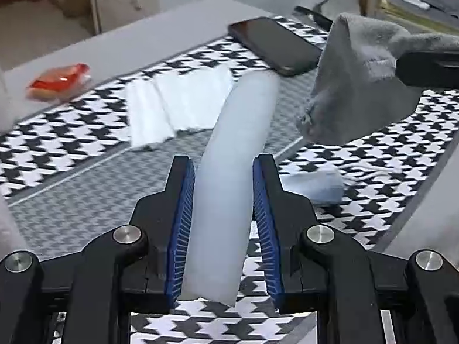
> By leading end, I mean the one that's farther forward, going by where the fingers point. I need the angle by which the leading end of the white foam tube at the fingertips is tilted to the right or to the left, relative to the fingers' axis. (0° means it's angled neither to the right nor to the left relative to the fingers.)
to the right by 12 deg
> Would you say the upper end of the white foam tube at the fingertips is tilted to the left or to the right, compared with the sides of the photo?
to the right
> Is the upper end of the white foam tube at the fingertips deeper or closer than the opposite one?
deeper
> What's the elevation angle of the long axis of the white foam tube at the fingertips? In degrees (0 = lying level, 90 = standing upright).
14 deg
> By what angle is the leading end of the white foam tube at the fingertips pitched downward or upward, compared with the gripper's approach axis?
upward by 30 deg
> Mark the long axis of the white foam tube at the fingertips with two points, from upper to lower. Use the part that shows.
<251, 67> and <204, 304>
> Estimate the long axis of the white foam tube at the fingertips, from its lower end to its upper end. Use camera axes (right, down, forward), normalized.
x=0.17, y=-0.86, z=0.48
